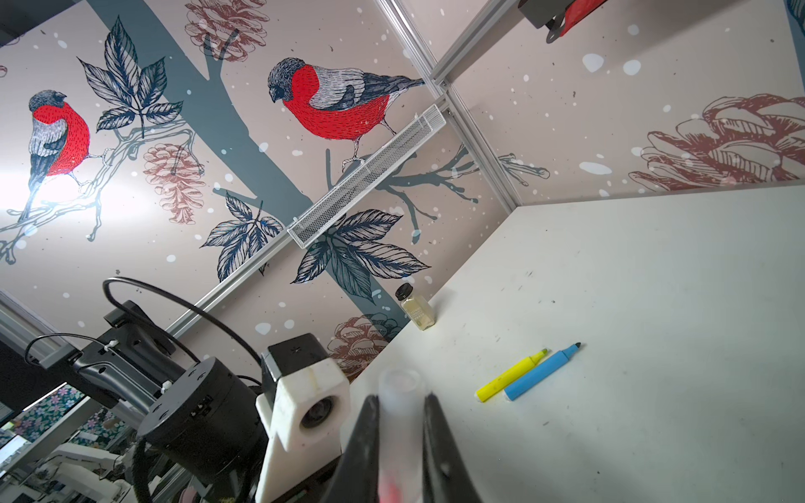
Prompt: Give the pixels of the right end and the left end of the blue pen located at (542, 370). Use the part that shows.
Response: (581, 343) and (506, 396)

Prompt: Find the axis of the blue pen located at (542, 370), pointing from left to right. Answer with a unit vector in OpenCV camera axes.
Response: x=0.80, y=-0.60, z=-0.10

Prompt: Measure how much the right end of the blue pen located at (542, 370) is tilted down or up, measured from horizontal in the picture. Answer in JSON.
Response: {"direction": "up", "degrees": 35}

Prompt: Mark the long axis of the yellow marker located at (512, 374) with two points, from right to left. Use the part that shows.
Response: (548, 350) and (477, 398)

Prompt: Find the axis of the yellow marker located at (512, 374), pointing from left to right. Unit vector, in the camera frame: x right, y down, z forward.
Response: x=0.79, y=-0.59, z=-0.15

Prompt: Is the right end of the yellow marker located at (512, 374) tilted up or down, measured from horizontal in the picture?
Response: up

